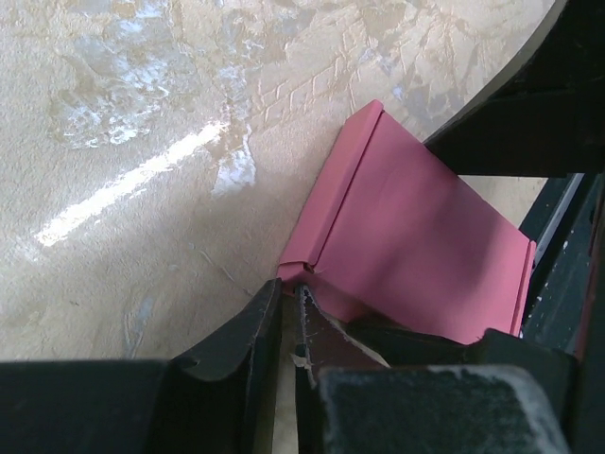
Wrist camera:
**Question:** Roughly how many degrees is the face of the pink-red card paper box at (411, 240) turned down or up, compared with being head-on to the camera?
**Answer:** Up by 8 degrees

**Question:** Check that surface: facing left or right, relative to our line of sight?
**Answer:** Right

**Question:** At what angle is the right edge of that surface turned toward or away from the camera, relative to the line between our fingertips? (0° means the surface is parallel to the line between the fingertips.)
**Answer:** Away by 26 degrees

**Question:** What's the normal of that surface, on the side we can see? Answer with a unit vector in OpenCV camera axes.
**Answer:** (0.45, -0.14, -0.89)

